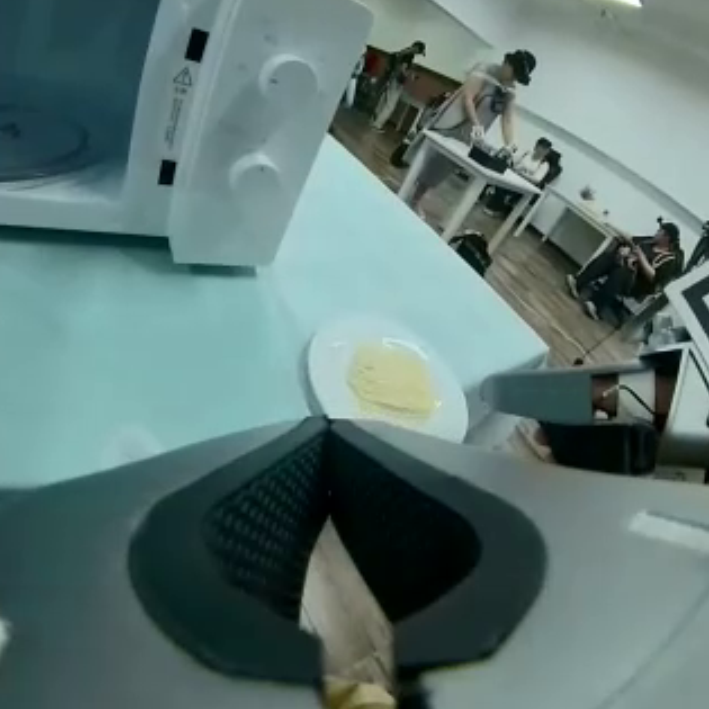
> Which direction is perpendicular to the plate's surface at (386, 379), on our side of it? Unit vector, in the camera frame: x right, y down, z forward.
x=0.40, y=-0.57, z=-0.71
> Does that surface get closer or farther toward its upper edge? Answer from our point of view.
farther
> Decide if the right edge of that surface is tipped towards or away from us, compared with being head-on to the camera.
away
